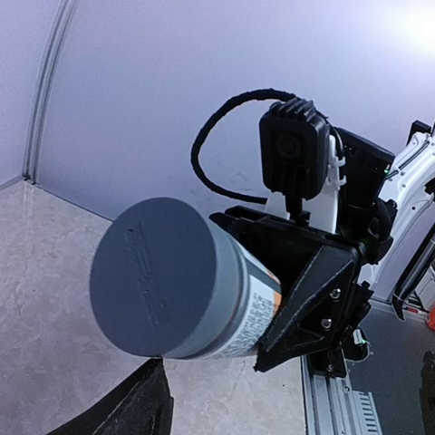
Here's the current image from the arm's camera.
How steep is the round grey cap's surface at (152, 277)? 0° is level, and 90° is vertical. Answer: 60°
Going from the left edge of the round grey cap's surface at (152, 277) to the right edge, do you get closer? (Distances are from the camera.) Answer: yes
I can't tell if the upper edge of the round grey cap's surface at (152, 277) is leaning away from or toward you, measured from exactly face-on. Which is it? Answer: away
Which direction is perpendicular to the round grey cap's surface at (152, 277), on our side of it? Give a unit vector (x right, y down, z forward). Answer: (-0.45, -0.34, -0.83)
